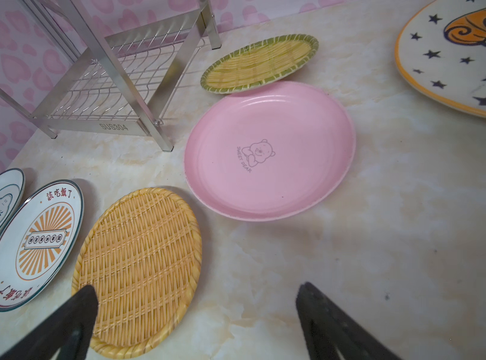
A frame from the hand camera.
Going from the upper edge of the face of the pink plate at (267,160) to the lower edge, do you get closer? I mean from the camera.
Yes.

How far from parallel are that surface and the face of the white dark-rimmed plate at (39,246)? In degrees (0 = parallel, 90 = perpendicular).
1°.

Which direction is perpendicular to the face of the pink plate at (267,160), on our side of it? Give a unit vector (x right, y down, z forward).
(-0.14, -0.48, -0.87)

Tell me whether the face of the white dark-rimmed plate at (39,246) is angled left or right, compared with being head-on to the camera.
Left.

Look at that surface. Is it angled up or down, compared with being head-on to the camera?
Up.

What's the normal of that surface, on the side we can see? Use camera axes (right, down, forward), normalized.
(-0.16, -0.49, -0.86)

